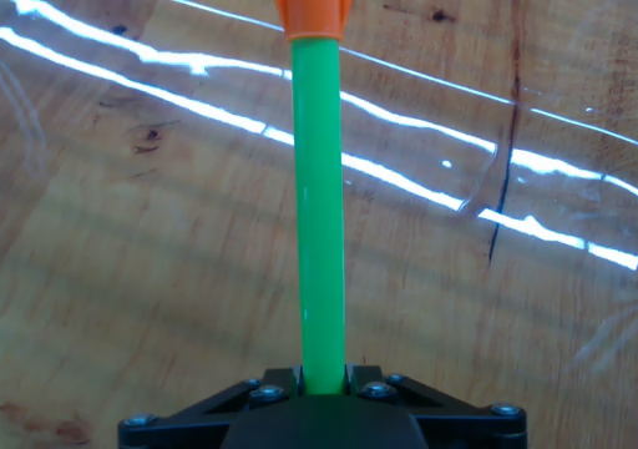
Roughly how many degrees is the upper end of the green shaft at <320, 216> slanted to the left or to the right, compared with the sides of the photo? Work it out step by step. Ends: upper <312, 38>; lower <327, 394>
Result: To the left by 2°.
